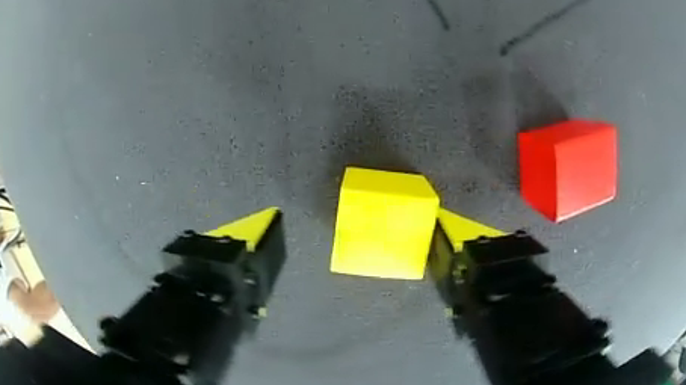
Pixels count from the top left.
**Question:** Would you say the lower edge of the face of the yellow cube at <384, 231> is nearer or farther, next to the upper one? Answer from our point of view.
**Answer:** Farther.

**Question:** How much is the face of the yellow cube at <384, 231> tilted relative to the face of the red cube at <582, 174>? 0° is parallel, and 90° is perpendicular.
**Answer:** 2 degrees.

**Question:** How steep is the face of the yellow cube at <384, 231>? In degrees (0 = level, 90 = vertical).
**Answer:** 1 degree.

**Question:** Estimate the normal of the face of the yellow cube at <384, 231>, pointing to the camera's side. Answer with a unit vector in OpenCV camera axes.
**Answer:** [-0.09, 0.30, -0.95]

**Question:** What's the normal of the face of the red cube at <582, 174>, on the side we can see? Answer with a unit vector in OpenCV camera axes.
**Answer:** [-0.08, 0.32, -0.94]

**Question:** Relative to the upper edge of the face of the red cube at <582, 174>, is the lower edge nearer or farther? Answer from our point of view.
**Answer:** Farther.

